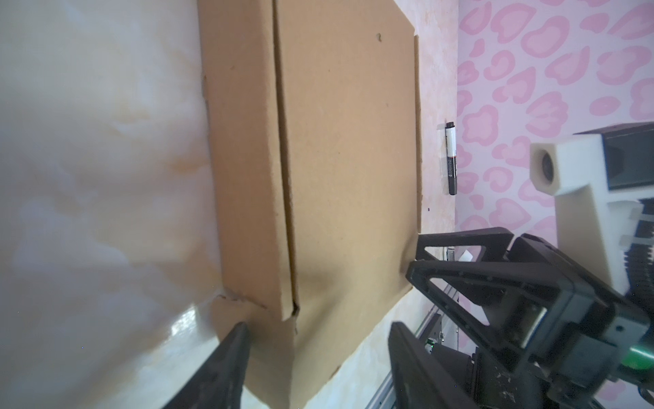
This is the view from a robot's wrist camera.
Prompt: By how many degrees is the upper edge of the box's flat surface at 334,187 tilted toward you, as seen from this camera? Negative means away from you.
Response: 2

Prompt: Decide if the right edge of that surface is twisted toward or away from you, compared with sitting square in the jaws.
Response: Away from me.

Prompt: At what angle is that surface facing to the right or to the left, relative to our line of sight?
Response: 53° to the right.

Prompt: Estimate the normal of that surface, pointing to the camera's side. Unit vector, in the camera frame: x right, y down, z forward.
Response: x=0.78, y=0.06, z=-0.62

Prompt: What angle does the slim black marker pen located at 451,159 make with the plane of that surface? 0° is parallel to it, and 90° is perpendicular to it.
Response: 0°.

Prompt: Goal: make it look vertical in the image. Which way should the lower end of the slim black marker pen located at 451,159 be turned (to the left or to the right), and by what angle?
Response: Turn it 2° to the left.

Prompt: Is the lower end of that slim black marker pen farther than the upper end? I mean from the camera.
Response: Yes.

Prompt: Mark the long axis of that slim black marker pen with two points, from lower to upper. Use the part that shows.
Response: 452,195 and 450,121

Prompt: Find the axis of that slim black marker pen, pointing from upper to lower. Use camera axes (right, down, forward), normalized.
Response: x=0.23, y=0.90, z=0.36

